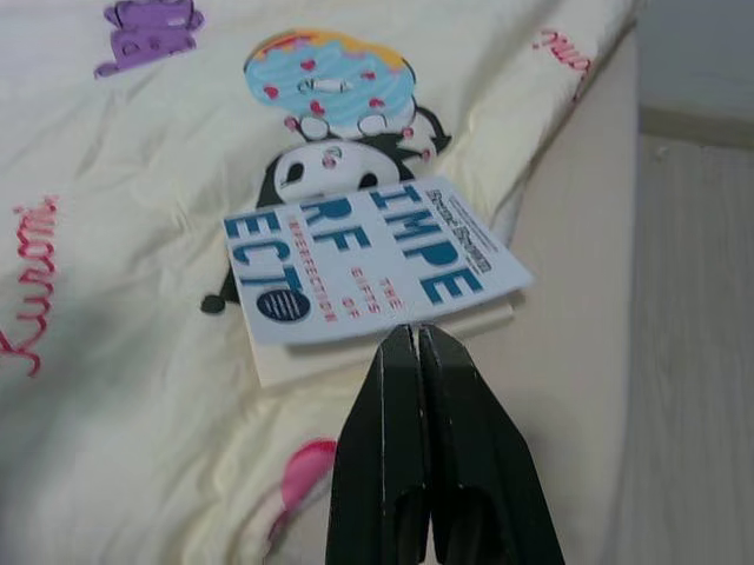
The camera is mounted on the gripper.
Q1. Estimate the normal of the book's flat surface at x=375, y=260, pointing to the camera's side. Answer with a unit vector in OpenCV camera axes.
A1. (0.05, -0.67, -0.74)

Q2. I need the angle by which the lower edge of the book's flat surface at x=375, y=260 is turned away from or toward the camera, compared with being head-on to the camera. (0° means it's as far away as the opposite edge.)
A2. 45° toward

